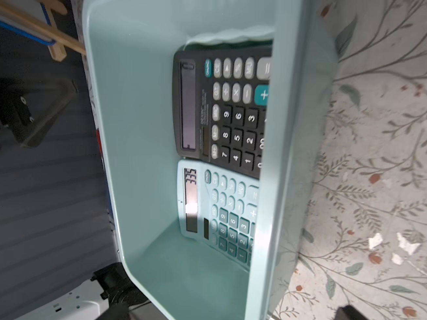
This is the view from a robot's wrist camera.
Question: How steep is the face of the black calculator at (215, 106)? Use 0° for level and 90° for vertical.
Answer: 2 degrees

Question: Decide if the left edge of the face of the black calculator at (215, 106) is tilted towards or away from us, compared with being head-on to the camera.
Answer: Away

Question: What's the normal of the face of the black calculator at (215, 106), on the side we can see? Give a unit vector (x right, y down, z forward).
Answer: [-0.66, 0.20, -0.73]

